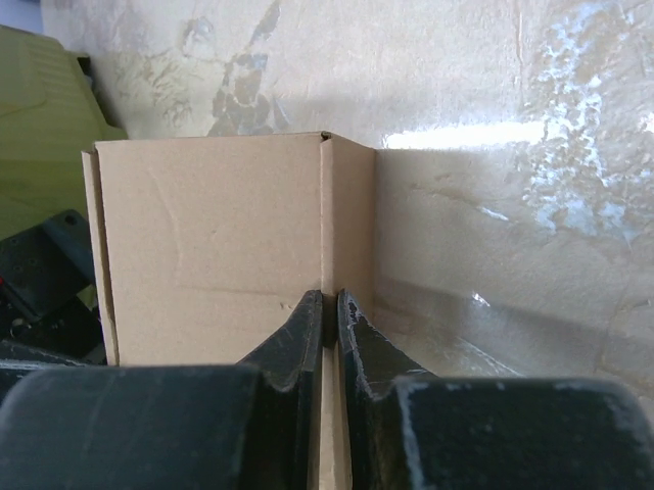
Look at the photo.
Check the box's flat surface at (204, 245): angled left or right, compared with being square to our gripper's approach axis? left
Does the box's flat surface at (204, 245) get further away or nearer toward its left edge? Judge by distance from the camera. further away
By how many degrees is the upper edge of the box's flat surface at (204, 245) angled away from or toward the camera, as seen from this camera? 12° toward
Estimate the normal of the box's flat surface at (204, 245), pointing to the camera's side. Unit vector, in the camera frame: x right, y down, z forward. [-0.36, 0.17, -0.92]
